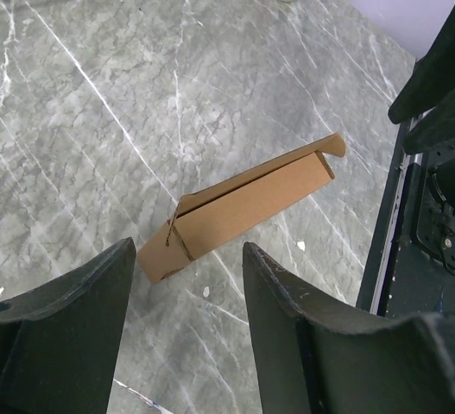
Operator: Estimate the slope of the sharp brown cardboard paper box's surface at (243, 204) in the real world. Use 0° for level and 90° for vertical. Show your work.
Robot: Normal (right, down, forward): (0.47, -0.26, -0.84)
Up: (0.43, -0.36, -0.83)
Result: 6 deg
